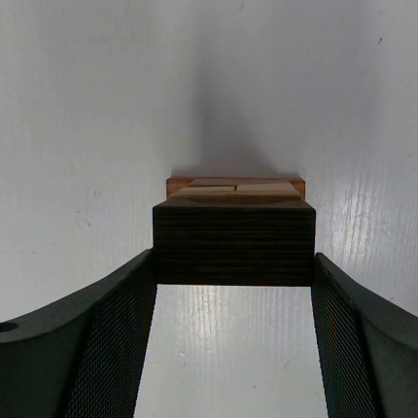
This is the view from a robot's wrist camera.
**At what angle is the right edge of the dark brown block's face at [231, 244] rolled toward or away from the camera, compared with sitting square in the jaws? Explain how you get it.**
Normal (right, down, forward): x=-0.15, y=0.00, z=-0.99
Line between the fingertips: x=0.99, y=0.01, z=-0.11
Result: 2 degrees toward the camera

